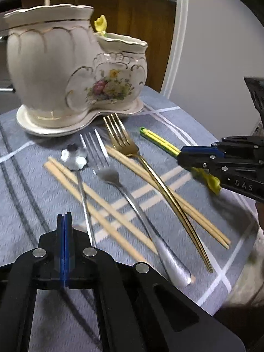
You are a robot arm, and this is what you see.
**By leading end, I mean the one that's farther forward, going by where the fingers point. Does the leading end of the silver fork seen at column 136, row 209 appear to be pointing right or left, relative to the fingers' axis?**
left

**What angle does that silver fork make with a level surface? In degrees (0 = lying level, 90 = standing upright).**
1°

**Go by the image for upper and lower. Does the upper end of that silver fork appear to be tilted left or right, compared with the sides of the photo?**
left

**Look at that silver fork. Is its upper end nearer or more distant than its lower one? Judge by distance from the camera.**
more distant

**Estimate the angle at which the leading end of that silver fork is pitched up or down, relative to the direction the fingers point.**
up by 37°

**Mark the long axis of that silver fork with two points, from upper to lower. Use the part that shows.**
column 80, row 135 and column 184, row 287

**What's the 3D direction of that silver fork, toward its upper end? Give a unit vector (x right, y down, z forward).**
(-0.60, -0.72, 0.35)

